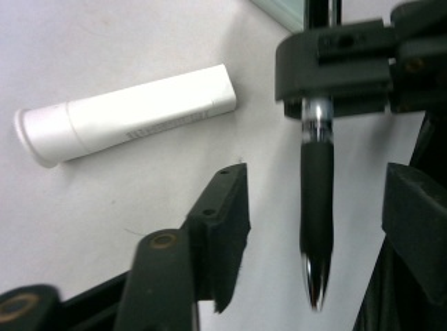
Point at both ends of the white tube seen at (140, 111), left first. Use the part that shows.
(24, 146) and (231, 83)

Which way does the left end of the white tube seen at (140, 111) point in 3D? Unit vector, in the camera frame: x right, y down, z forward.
x=-0.93, y=0.36, z=-0.05

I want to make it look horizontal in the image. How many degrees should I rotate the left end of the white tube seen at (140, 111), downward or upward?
Turn it 17° up

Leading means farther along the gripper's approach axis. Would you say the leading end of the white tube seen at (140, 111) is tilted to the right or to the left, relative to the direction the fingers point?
Right

